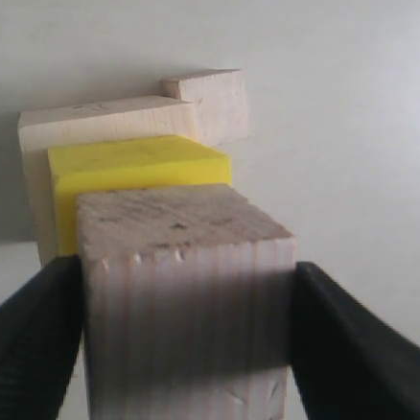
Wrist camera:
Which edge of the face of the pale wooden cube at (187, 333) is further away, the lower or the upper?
lower
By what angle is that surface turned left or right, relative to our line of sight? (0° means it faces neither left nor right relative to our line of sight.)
right by 17 deg
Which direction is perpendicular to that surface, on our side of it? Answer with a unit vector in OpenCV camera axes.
x=0.30, y=0.29, z=-0.91
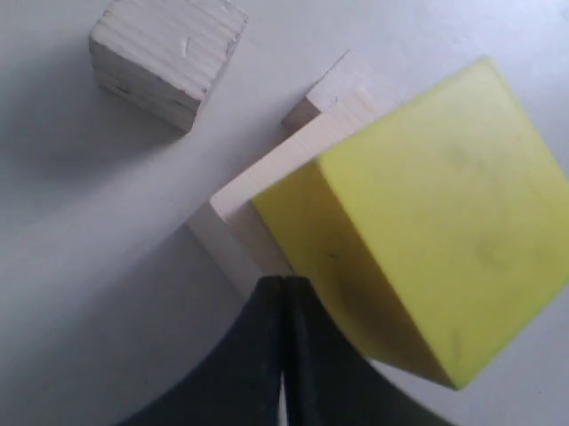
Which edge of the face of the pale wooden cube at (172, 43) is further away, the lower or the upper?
upper
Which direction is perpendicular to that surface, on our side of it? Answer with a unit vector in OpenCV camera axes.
x=0.31, y=-0.12, z=-0.95
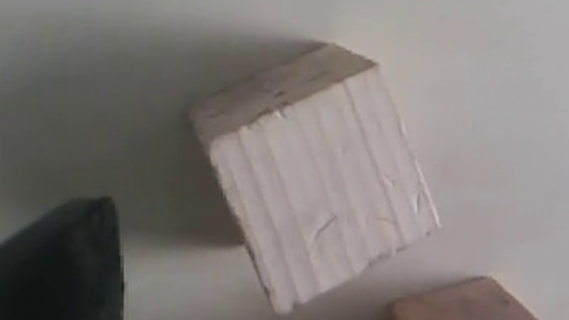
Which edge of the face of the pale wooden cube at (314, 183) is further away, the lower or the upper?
lower
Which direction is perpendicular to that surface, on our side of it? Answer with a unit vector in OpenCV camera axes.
x=0.20, y=0.22, z=-0.95
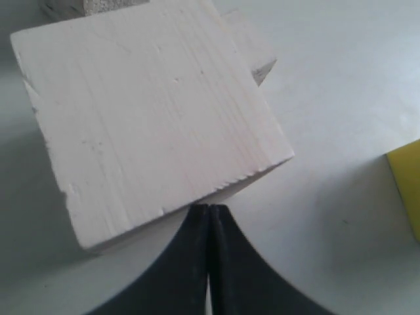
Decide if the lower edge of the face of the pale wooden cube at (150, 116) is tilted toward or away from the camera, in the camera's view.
toward
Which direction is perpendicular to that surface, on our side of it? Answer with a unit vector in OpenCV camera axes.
x=0.21, y=-0.29, z=-0.93
